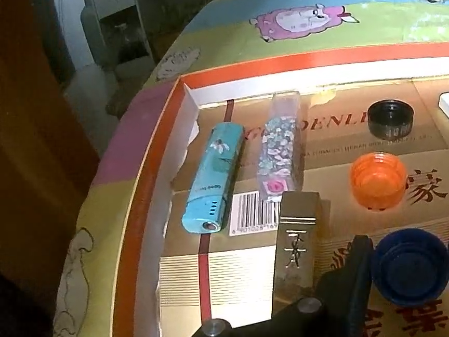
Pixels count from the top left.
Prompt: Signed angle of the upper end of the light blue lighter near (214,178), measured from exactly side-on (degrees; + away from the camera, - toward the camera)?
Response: 41

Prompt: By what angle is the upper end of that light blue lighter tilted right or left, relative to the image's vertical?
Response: right by 15°

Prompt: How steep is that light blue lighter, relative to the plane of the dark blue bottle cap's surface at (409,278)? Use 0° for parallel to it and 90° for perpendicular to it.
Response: 32°

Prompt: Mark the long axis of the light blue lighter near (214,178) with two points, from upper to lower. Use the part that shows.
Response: (232,121) and (201,236)

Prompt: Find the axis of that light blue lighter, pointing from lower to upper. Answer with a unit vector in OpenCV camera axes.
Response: (0.21, -0.72, 0.66)

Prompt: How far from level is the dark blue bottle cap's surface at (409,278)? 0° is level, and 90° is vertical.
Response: 33°

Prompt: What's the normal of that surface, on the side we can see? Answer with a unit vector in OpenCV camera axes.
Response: (-0.53, -0.17, -0.83)

